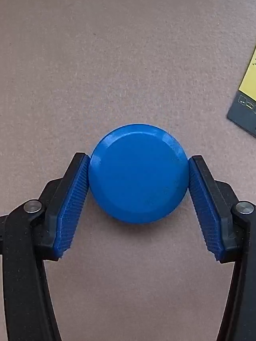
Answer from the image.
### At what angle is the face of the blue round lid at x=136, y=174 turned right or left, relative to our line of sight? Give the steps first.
Normal (right, down, forward): [0.03, -0.04, -1.00]
Result: Right by 4°

